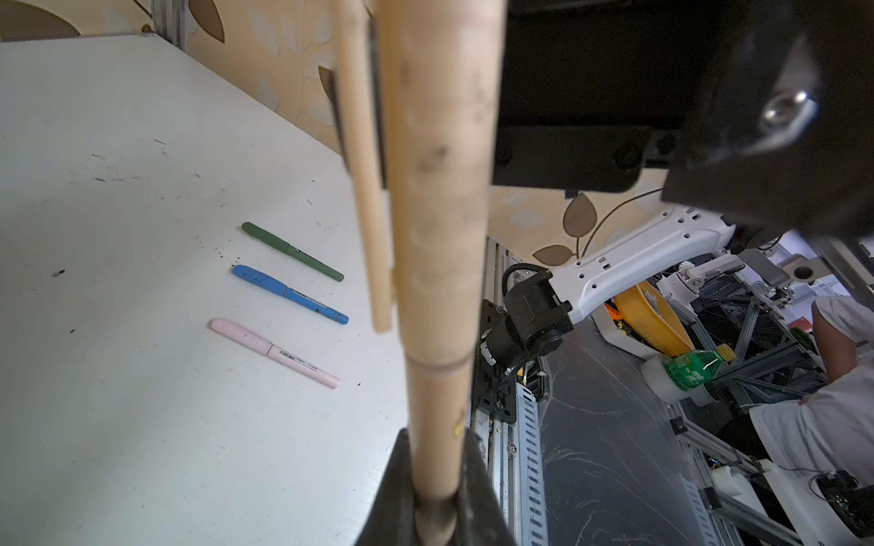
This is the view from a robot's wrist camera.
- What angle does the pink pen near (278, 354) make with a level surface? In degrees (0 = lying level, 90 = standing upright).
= 1°.
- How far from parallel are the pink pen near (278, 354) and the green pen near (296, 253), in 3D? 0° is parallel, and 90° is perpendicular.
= 6°.
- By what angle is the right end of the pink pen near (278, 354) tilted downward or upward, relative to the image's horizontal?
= 27° down.
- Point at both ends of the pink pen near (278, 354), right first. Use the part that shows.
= (338, 385) and (211, 319)
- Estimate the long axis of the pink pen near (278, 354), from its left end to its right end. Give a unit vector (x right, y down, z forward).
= x=0.85, y=0.50, z=0.17
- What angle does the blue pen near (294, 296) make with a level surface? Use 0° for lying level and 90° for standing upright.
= 2°.
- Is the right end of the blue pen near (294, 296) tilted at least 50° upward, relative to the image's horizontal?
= No.
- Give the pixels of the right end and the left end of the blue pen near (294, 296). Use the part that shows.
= (348, 322) and (234, 266)
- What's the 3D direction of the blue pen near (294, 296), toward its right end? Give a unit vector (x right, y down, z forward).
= x=0.84, y=0.46, z=0.28
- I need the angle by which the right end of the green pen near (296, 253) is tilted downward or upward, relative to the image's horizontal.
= 29° down.
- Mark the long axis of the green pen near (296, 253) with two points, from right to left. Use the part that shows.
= (343, 279) and (242, 224)
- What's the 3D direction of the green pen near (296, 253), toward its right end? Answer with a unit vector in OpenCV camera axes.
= x=0.84, y=0.47, z=0.27
